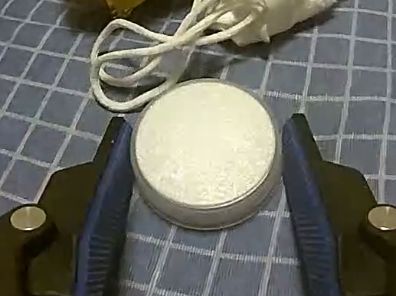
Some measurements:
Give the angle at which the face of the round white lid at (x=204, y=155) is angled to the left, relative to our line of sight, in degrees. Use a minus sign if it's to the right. 2
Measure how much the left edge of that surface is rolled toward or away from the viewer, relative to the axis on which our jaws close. Away from the viewer by 2°.
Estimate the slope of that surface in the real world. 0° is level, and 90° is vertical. 7°.
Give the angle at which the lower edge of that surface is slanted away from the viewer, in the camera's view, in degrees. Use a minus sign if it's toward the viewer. -18
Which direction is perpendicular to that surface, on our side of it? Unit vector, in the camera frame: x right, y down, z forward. [-0.05, -0.32, -0.95]
